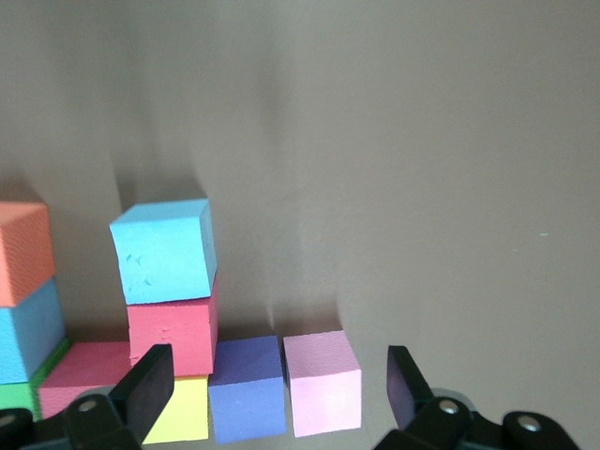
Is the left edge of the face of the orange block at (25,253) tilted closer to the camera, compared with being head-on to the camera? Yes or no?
Yes.
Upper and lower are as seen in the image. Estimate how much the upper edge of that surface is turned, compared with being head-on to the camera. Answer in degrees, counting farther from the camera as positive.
-3
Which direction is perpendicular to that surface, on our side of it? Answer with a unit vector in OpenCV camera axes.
x=0.99, y=0.02, z=0.16
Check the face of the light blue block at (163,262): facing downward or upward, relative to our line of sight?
Down.
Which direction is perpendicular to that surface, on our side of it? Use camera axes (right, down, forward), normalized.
x=0.16, y=0.29, z=-0.94
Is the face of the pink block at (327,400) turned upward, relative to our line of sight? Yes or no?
No.
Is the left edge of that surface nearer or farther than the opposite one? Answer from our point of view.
Nearer.
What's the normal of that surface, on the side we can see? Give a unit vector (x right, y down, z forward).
x=0.15, y=0.29, z=-0.94
